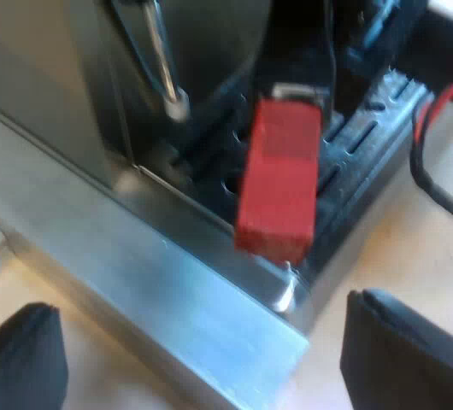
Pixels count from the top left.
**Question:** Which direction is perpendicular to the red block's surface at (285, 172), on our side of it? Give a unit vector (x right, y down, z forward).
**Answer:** (0.03, -0.48, -0.88)

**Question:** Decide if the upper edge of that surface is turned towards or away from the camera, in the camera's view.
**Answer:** away

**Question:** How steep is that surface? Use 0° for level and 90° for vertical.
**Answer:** 4 degrees

